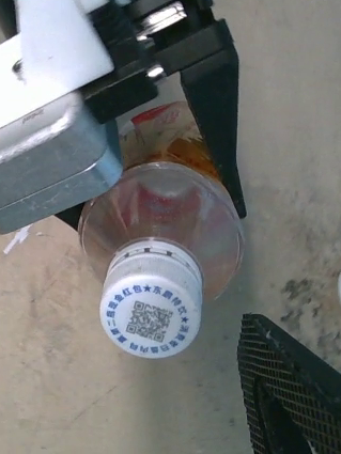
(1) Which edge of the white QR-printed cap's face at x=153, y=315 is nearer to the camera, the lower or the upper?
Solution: upper
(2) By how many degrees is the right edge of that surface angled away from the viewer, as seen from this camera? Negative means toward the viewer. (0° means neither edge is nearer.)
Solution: -6
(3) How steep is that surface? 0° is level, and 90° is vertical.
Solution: 44°
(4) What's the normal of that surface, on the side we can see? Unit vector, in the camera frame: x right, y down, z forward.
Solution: (-0.05, 0.41, -0.91)
